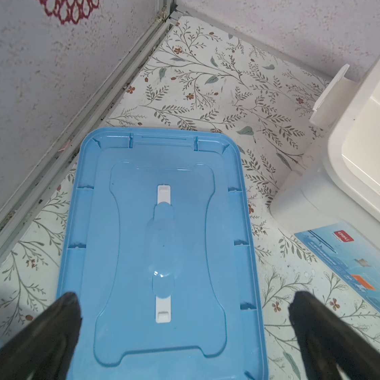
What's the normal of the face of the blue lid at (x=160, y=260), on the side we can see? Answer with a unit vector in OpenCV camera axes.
x=0.15, y=-0.34, z=-0.93
